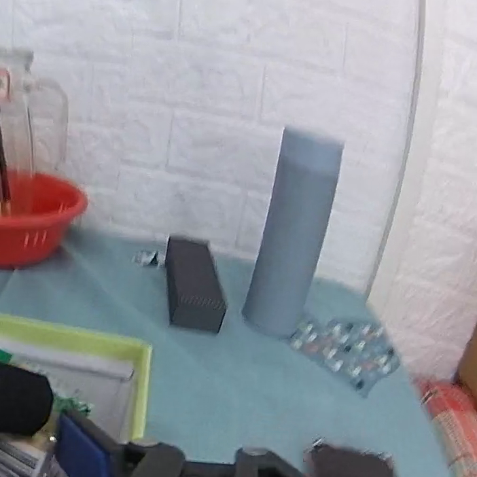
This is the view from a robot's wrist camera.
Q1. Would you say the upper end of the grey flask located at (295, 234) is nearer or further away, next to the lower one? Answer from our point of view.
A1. Nearer.

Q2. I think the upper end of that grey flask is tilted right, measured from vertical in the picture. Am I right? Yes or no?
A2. Yes.

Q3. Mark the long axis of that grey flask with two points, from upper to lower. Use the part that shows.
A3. (312, 133) and (268, 334)

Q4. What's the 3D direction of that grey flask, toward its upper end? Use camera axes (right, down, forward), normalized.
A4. x=0.21, y=-0.94, z=-0.28

